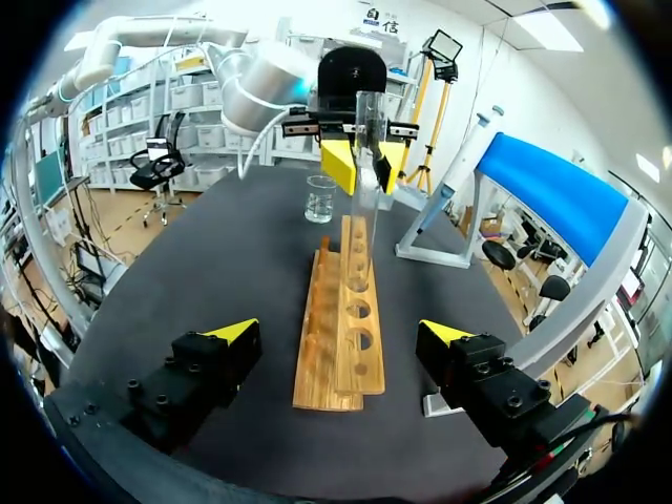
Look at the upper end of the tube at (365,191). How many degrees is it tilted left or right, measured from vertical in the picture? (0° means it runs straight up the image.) right by 4°
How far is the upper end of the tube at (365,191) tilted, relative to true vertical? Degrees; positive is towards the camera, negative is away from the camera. 0
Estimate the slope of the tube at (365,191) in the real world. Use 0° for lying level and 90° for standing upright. 82°
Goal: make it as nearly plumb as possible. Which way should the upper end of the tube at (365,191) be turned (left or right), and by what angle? turn it right by 8°
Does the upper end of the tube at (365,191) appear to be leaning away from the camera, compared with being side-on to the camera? no
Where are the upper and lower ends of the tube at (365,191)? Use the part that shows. (370,91) and (357,291)
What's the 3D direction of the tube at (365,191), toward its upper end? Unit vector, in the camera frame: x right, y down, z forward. (0.01, -0.81, -0.58)
